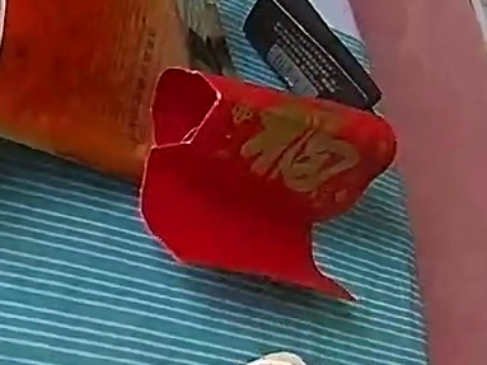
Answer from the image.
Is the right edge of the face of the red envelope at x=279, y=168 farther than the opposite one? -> yes
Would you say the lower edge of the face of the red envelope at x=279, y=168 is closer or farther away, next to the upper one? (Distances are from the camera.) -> farther away
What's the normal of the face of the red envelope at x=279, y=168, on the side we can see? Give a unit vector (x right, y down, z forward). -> (0.44, 0.66, -0.60)
